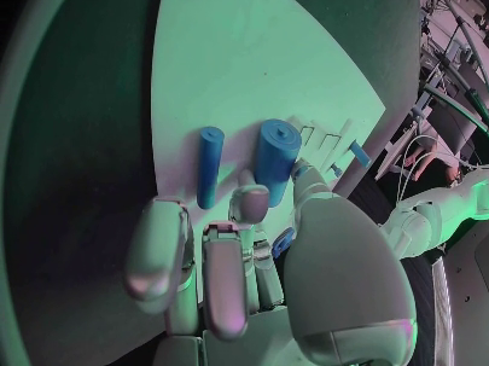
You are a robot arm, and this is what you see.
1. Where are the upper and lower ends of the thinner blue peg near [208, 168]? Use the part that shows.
[213, 127] and [205, 209]
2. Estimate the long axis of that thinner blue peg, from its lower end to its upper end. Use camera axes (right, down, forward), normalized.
x=0.23, y=-0.72, z=-0.65
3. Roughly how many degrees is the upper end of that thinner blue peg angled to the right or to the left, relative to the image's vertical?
right by 5 deg
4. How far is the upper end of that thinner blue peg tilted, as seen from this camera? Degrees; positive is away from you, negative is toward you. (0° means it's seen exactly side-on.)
-41
